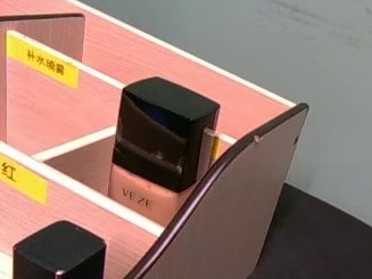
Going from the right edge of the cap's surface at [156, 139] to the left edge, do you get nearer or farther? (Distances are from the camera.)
Farther
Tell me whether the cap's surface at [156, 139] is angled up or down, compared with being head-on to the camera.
Down
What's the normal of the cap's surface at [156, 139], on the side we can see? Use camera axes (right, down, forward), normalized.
[-0.50, 0.34, -0.80]
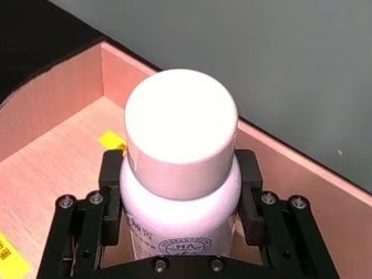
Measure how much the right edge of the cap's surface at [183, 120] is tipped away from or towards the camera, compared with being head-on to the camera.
3° towards the camera
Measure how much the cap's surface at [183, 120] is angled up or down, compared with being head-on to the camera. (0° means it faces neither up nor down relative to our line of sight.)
38° up
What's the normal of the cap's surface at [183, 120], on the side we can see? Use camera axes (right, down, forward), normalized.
[-0.03, -0.58, -0.82]
